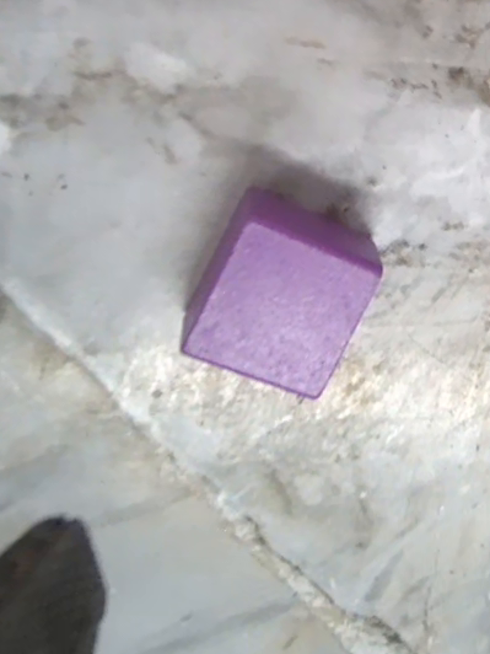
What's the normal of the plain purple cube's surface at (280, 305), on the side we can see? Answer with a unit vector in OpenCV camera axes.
[0.02, 0.49, -0.87]
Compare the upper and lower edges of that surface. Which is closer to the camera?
the upper edge
